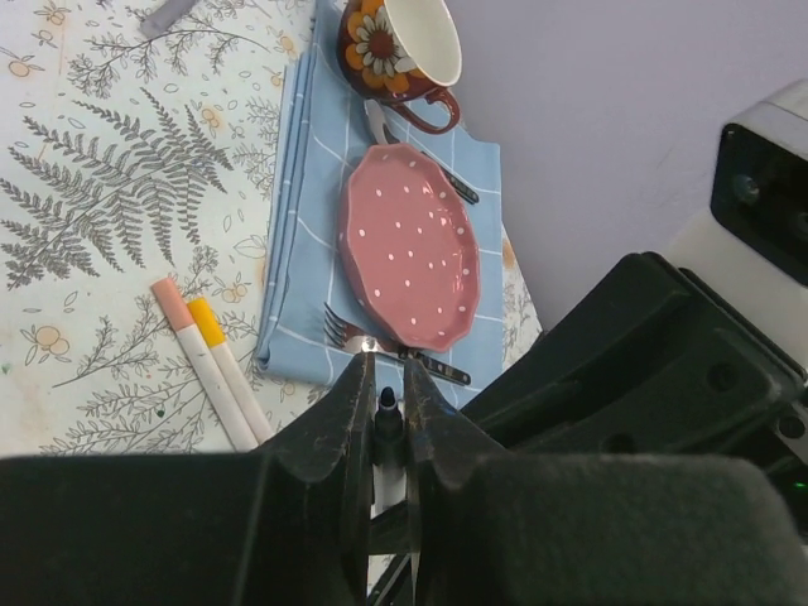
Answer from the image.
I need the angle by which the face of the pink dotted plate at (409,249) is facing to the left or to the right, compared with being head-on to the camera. To the right by 53°.
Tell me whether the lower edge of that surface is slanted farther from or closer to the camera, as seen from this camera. Closer to the camera.
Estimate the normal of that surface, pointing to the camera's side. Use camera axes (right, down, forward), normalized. (0.77, -0.17, -0.61)
